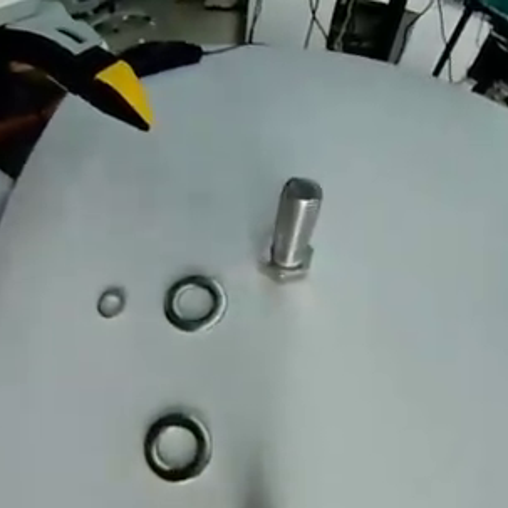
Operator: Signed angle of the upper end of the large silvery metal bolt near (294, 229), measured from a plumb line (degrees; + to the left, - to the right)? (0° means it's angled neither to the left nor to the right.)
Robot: 2
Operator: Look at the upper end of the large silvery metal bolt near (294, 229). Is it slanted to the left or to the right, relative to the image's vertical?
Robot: Right
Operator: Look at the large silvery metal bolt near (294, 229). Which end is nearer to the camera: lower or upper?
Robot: The upper end
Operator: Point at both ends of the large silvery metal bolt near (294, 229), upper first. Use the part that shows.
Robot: (303, 178) and (285, 280)
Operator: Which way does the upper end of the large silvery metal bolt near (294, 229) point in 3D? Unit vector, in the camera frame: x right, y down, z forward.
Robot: [0.02, -0.62, -0.79]
